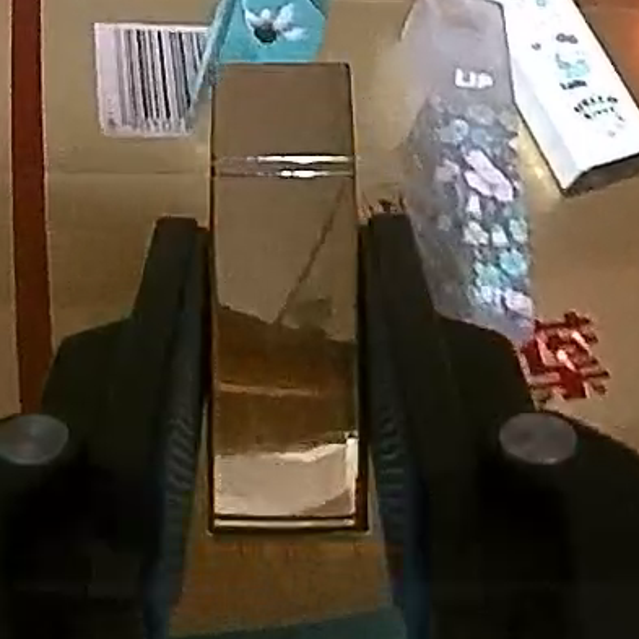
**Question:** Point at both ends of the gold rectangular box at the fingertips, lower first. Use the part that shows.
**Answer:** (283, 530) and (283, 63)

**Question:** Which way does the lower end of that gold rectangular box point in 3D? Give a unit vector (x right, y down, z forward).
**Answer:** x=0.01, y=0.98, z=-0.21

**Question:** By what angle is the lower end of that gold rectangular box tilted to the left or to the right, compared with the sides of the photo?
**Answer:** 0 degrees.

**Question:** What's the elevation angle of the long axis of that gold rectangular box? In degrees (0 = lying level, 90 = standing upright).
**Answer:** 14 degrees.

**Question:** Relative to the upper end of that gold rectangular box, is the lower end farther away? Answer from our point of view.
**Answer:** No.

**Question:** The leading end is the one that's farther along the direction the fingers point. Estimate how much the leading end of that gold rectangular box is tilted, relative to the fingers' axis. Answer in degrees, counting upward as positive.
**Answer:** 43

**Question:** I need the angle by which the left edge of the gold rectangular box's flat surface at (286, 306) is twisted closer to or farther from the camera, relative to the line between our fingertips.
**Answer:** Closer by 4 degrees.

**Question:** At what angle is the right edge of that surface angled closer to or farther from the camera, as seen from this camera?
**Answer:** Farther by 5 degrees.

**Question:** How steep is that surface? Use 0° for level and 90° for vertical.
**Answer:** 17 degrees.

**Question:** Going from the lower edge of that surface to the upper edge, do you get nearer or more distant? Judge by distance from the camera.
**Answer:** More distant.

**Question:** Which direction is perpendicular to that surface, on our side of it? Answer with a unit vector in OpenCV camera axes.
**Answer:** x=0.11, y=-0.21, z=-0.97

